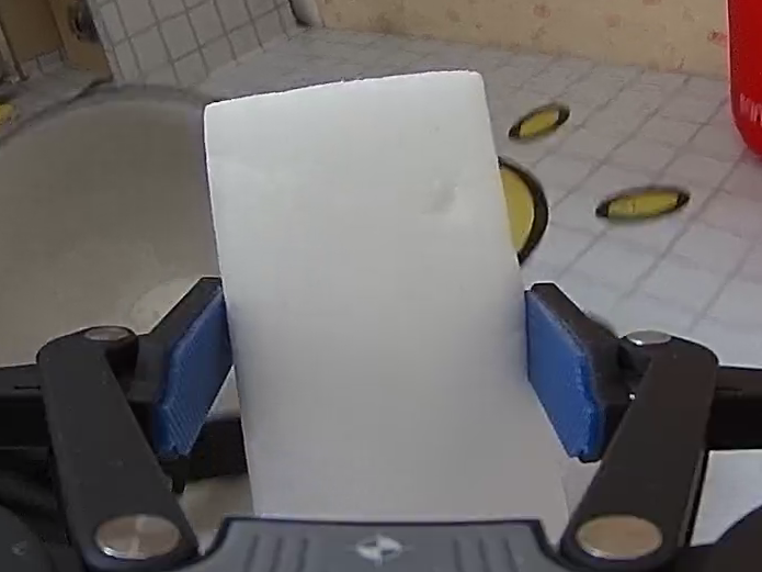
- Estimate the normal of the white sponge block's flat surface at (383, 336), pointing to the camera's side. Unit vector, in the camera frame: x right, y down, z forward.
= [0.00, -0.04, -1.00]
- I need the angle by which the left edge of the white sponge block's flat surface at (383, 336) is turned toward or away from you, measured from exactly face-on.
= 0°.
